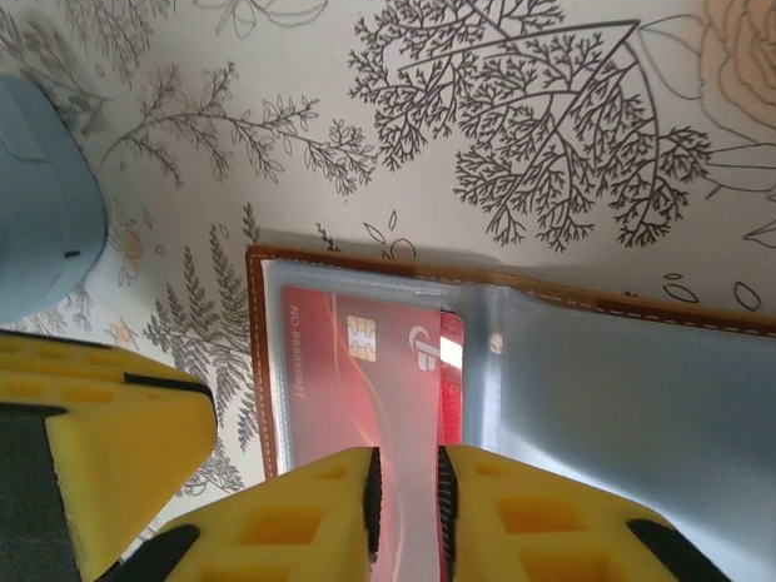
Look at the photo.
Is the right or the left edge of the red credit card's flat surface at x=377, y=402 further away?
left
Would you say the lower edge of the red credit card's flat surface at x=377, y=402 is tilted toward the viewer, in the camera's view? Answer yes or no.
no
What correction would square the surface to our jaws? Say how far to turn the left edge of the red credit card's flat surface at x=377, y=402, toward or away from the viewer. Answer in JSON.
{"turn": "toward", "degrees": 32}
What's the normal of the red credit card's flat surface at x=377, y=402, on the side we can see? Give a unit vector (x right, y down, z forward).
(-0.55, 0.23, -0.80)
